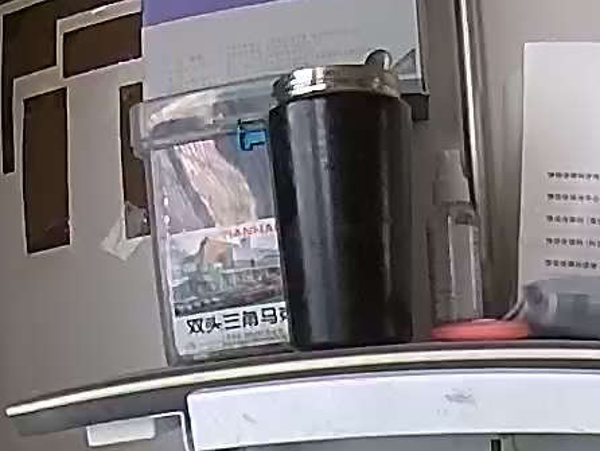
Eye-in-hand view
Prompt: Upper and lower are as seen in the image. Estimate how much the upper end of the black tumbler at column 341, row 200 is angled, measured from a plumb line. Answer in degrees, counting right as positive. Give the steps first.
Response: Ends: upper column 329, row 56; lower column 353, row 346
Axis, lower to upper (right, down, forward): [-0.10, -0.99, 0.12]
Up: [-0.08, -0.99, 0.14]
Result: -1

